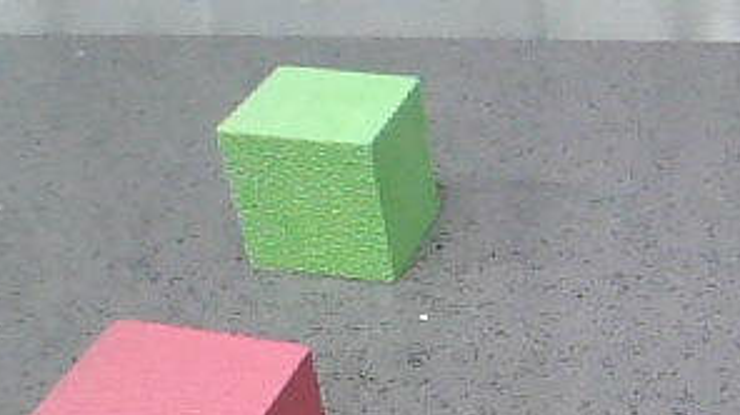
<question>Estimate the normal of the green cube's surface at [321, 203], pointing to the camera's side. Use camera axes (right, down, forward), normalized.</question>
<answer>(-0.33, 0.49, -0.81)</answer>
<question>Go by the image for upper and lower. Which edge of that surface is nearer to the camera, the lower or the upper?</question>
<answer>Upper</answer>
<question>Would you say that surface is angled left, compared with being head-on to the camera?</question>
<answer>Yep</answer>
